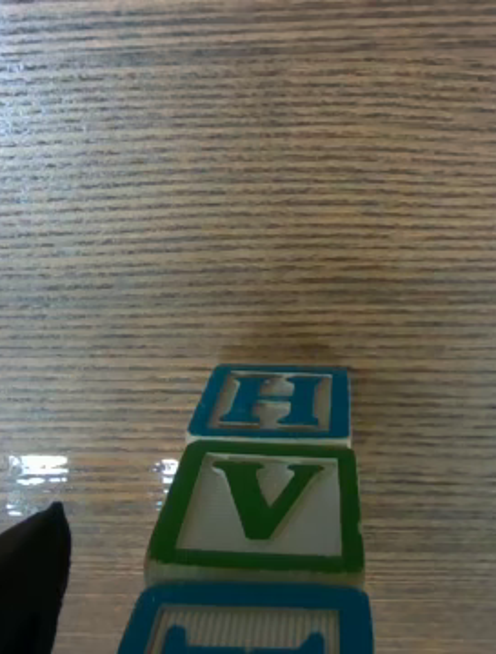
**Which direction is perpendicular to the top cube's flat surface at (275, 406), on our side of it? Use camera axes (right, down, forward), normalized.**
(-0.01, -0.93, -0.36)

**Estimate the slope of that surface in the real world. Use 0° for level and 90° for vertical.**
89°.

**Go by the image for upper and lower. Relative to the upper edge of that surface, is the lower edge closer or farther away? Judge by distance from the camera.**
Closer.

